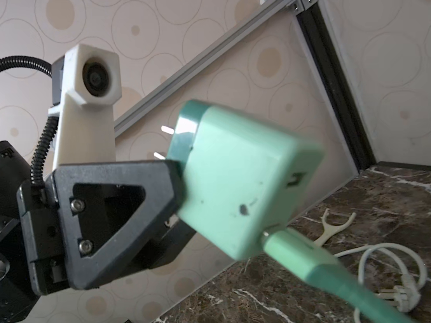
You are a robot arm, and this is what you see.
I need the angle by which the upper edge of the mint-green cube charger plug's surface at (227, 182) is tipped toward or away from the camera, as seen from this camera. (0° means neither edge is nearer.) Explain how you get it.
Normal (right, down, forward): [-0.55, 0.01, -0.84]
Result: Toward by 4°
